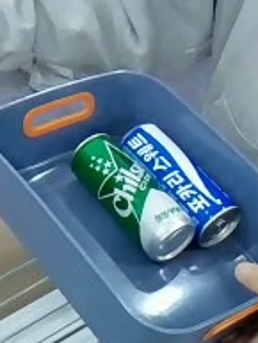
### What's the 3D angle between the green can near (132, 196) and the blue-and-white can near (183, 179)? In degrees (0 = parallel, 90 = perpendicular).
0°.

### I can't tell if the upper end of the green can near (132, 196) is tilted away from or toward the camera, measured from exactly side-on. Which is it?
Away.

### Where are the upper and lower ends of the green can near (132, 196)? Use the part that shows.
(81, 143) and (183, 250)

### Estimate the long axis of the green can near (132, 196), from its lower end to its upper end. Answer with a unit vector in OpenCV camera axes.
x=-0.61, y=-0.63, z=0.48

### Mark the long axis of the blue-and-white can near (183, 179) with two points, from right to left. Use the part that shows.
(234, 231) and (131, 129)

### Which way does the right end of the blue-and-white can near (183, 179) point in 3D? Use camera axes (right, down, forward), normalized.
x=0.61, y=0.63, z=-0.48

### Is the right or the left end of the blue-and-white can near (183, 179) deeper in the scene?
Left.

